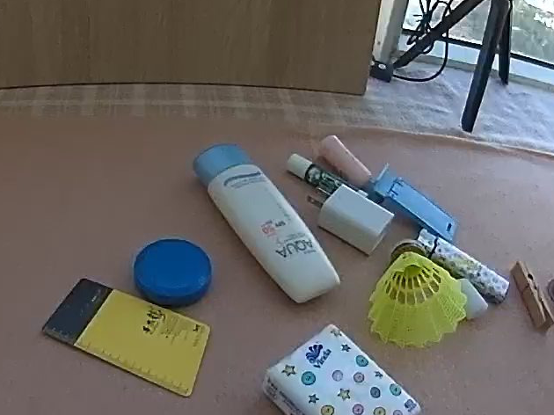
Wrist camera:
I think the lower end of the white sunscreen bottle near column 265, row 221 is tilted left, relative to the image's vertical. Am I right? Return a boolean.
False
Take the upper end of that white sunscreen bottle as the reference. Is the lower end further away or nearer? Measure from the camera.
Nearer.
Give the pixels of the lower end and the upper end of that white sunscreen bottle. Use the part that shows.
column 320, row 297 and column 208, row 146
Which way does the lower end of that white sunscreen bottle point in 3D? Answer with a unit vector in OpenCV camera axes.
x=0.52, y=0.68, z=-0.52
